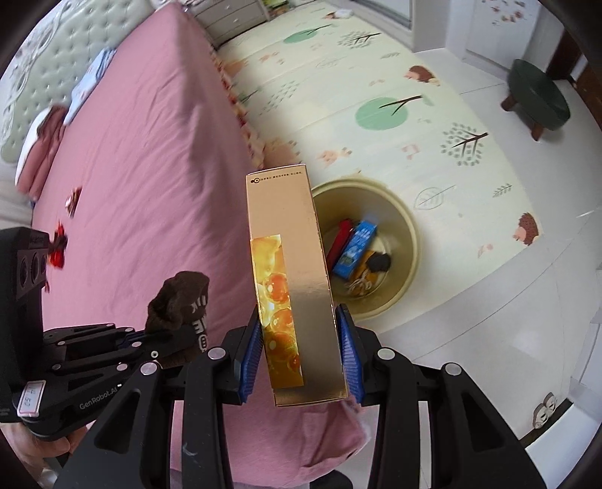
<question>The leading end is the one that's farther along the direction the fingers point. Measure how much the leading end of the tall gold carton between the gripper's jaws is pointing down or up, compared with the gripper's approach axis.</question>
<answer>62° up</answer>
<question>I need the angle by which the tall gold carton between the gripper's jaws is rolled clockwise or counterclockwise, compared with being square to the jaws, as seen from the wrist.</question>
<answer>9° counterclockwise</answer>
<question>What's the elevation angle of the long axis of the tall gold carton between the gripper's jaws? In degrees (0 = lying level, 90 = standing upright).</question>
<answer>6°</answer>
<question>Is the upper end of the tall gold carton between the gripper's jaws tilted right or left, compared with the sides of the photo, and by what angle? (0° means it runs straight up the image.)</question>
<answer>8° left</answer>
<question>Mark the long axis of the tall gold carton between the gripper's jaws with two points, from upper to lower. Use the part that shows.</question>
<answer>(277, 166) and (311, 405)</answer>
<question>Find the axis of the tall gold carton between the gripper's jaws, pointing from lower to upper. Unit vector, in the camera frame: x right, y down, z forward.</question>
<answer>[-0.14, -0.96, 0.26]</answer>
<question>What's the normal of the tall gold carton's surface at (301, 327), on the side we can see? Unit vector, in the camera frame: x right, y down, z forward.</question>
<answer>[0.00, -0.30, -0.95]</answer>
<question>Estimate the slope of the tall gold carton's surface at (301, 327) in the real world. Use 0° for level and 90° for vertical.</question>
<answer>19°</answer>
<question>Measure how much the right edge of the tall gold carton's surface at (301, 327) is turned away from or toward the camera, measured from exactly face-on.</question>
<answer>0°</answer>
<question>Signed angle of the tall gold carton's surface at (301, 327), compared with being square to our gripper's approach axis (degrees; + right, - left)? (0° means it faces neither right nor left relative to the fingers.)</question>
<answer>-1</answer>
